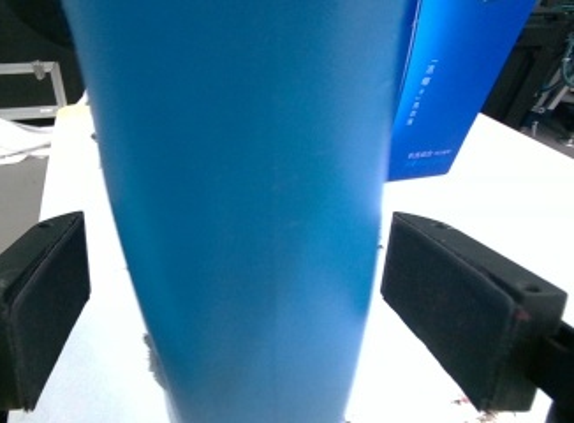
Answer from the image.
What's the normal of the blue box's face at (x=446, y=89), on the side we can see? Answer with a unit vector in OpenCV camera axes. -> x=0.37, y=0.62, z=-0.69
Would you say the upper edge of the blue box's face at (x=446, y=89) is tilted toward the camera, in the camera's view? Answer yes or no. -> yes
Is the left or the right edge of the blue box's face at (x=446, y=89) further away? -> right
